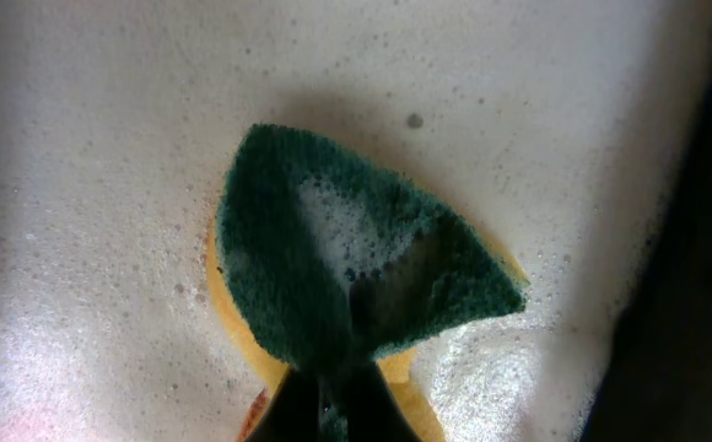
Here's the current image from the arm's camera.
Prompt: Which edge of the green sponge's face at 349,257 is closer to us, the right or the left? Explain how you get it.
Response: Normal (right, down, forward): x=0.17, y=-0.06, z=-0.98
Result: Left

